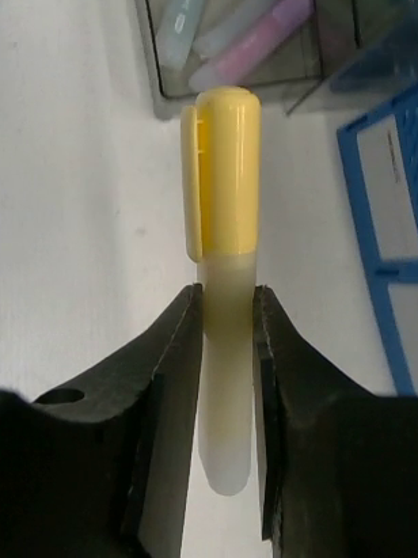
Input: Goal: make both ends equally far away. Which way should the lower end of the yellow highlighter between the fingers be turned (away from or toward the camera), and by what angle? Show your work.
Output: Ends: lower column 231, row 494; upper column 217, row 88
Axis, upper to lower (right, down, forward): [0.04, 0.94, 0.34]
Result: Turn it toward the camera by 24 deg
